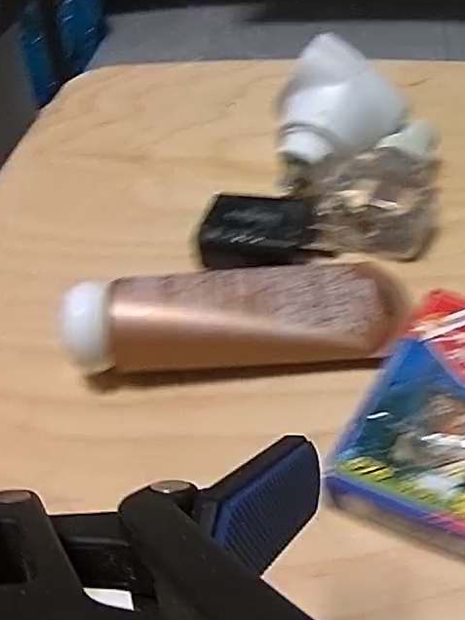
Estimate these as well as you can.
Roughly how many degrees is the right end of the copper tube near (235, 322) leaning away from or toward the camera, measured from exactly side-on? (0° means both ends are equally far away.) Away from the camera by 2 deg.
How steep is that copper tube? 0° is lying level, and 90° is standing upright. 8 deg.
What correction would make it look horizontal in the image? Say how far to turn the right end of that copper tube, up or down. Turn it down by 5 deg.
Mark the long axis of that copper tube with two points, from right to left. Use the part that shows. (412, 306) and (60, 337)
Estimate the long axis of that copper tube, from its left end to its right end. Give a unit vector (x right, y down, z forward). x=1.00, y=-0.09, z=0.03
